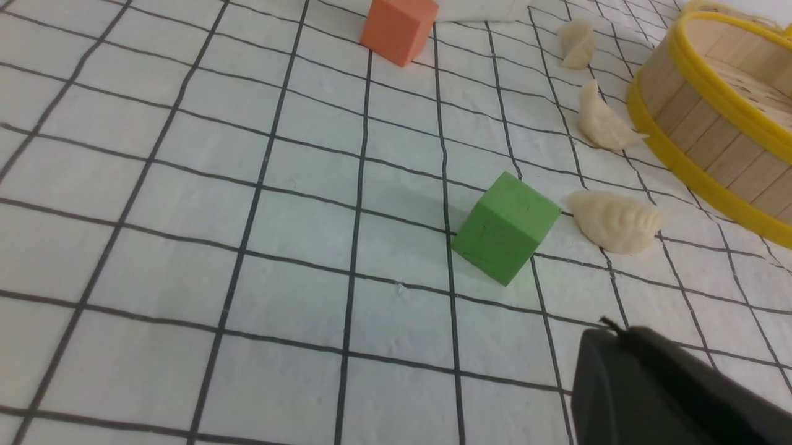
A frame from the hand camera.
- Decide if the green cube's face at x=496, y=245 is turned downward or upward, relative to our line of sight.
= downward
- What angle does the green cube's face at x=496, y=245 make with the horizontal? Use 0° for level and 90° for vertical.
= 89 degrees
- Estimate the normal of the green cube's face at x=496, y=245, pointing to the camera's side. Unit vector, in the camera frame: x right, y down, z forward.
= (-0.49, 0.49, -0.72)
